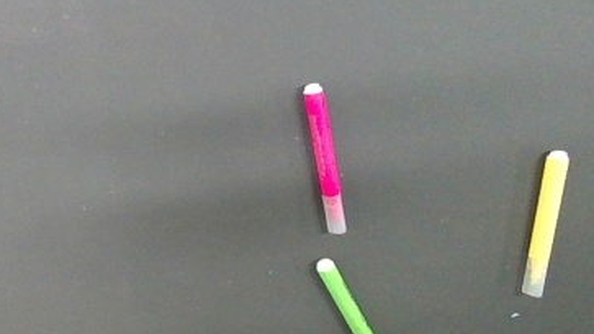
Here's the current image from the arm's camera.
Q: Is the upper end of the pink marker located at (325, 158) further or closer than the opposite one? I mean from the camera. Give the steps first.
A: Ends: upper (312, 83); lower (338, 233)
Axis, lower to upper (right, down, forward): x=-0.16, y=-0.93, z=-0.32
Result: closer
